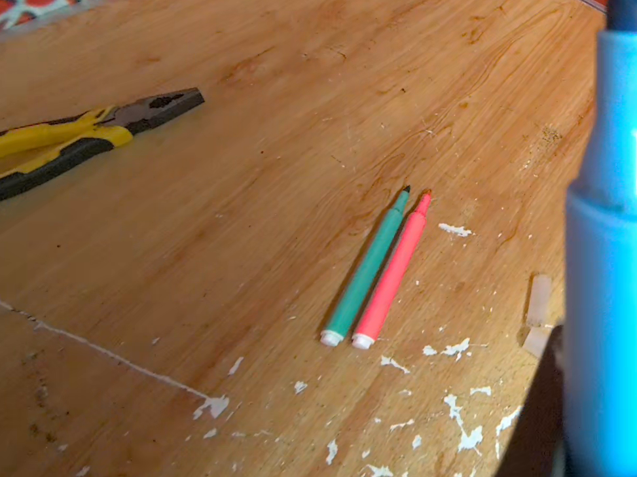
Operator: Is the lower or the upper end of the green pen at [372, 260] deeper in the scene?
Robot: The upper end.
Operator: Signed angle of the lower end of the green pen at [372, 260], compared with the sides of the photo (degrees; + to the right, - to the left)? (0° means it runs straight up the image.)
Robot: -27
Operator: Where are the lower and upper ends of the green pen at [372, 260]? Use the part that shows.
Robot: [329, 346] and [410, 186]
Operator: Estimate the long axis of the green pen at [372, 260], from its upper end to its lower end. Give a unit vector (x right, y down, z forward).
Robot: (-0.44, 0.84, -0.31)
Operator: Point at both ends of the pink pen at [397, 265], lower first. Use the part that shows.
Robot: [360, 348] and [429, 192]
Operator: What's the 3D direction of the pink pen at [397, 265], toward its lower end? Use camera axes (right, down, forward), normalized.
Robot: (-0.42, 0.84, -0.34)
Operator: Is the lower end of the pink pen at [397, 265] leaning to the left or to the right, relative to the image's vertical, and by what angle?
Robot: 24° to the left.
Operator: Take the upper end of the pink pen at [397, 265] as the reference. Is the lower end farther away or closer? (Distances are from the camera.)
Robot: Closer.
